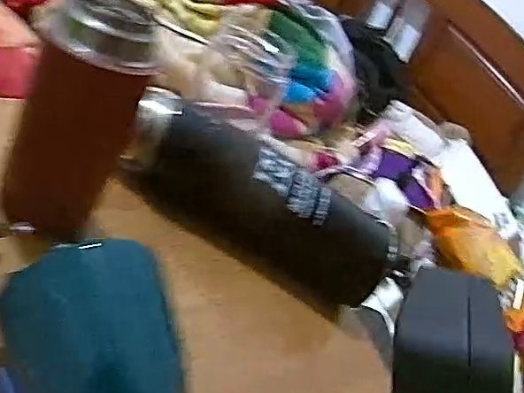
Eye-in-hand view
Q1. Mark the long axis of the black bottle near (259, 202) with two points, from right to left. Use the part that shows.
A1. (381, 289) and (128, 125)

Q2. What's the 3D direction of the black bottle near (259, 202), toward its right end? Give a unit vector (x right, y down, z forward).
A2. [0.84, 0.49, 0.23]

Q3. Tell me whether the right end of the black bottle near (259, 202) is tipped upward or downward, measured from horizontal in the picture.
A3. Down

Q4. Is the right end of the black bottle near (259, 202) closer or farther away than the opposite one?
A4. Farther away

